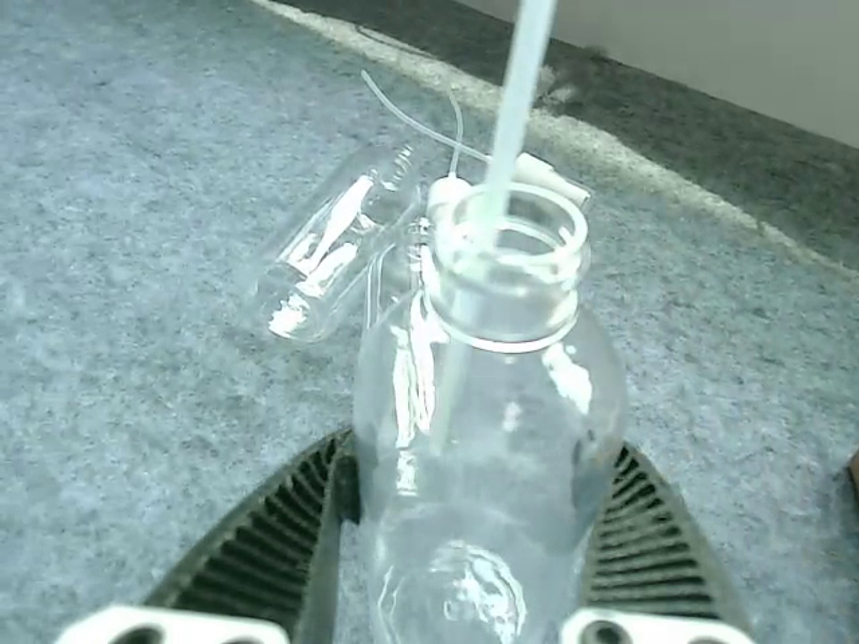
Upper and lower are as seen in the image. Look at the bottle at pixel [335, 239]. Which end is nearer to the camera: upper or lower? lower
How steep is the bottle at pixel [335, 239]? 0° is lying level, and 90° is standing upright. 0 deg
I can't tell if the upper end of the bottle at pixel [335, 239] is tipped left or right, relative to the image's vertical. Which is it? right
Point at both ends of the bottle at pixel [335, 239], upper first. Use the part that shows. [404, 143] and [265, 335]
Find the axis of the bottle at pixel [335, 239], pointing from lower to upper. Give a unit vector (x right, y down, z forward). [0.32, -0.68, 0.66]
